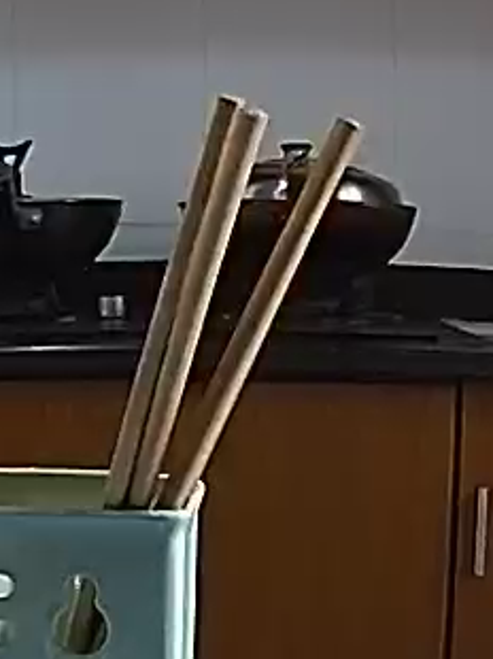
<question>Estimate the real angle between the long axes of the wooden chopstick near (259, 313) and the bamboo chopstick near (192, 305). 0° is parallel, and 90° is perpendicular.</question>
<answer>14°</answer>
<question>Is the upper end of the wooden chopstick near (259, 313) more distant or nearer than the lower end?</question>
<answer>nearer</answer>
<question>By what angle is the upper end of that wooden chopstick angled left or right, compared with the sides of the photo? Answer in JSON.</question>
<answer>{"direction": "right", "degrees": 24}</answer>
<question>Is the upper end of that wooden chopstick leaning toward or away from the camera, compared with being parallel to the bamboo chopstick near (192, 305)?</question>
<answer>away</answer>
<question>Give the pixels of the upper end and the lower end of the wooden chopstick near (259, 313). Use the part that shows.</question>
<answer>(349, 119) and (171, 510)</answer>
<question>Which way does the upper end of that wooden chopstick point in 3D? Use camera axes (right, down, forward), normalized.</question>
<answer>(0.40, -0.90, -0.16)</answer>
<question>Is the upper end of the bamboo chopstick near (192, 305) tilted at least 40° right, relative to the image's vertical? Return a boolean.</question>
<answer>false</answer>
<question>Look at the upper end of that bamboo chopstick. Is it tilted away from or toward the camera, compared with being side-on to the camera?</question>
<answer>toward</answer>
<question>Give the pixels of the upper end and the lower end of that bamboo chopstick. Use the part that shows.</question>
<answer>(249, 105) and (137, 507)</answer>
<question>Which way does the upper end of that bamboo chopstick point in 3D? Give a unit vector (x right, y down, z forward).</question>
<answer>(0.27, -0.89, -0.36)</answer>
